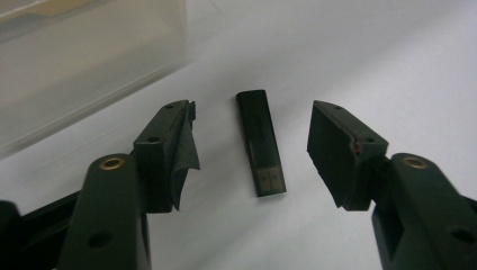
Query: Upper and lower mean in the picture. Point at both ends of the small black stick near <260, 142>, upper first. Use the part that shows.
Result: <250, 90> and <271, 195>
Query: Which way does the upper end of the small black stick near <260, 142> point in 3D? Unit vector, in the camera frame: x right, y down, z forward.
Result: [-0.17, -0.96, 0.23]
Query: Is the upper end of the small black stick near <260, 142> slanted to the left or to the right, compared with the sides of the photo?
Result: left
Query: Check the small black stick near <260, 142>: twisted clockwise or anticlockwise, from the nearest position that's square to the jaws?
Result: anticlockwise
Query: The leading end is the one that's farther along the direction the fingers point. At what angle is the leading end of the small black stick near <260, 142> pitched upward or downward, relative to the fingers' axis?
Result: up by 59 degrees
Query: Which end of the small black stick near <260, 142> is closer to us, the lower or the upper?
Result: lower
